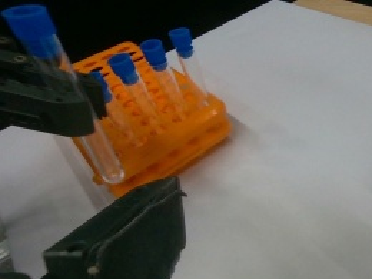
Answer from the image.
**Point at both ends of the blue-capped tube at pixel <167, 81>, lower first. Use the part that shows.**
<185, 118> and <147, 39>

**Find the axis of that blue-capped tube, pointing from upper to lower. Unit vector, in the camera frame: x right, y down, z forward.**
[0.30, 0.64, 0.71]

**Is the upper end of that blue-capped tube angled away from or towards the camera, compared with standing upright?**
towards

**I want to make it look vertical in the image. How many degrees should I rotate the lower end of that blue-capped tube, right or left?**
turn it 25° left

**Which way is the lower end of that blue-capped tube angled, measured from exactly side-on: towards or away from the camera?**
away

